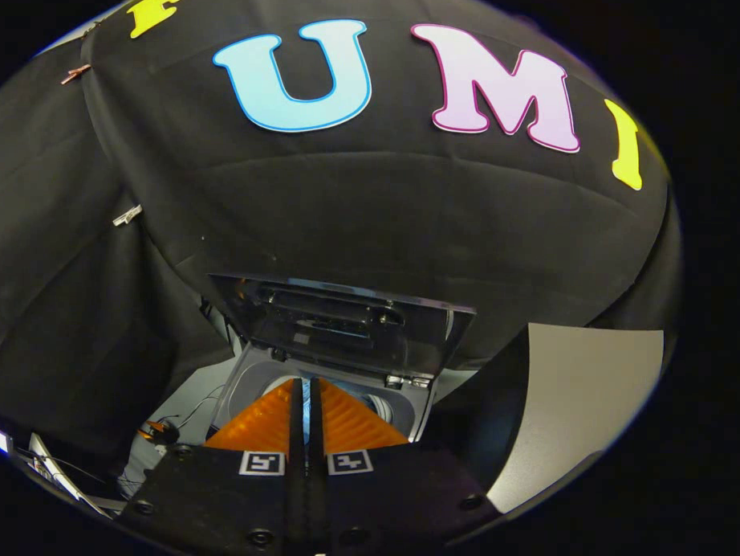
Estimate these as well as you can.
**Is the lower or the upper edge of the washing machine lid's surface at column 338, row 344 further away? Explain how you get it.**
Normal (right, down, forward): (-0.21, 0.70, -0.69)
Result: Lower

